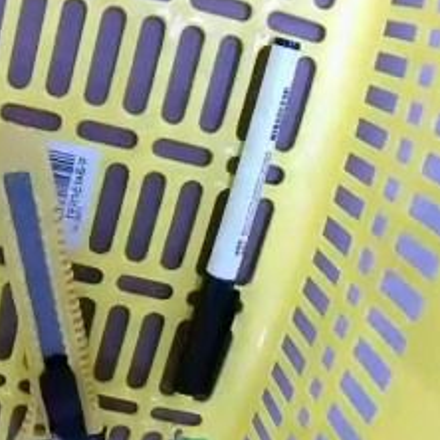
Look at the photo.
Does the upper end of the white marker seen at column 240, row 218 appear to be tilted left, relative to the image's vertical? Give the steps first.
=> Ends: upper column 286, row 39; lower column 188, row 394
Result: No.
